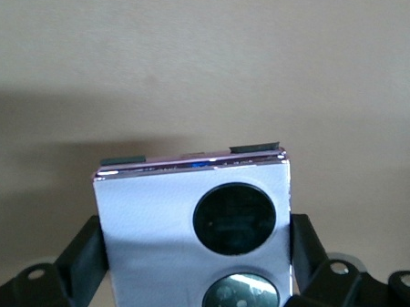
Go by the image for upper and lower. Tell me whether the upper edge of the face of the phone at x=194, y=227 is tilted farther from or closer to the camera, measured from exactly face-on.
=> Closer to the camera
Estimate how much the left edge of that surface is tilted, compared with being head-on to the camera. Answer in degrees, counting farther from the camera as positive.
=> 3
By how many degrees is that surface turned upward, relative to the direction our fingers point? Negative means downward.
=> -6
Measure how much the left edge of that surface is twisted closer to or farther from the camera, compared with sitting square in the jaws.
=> Closer to the camera by 1°
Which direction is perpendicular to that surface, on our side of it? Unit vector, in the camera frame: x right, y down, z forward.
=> (-0.03, 0.35, -0.94)
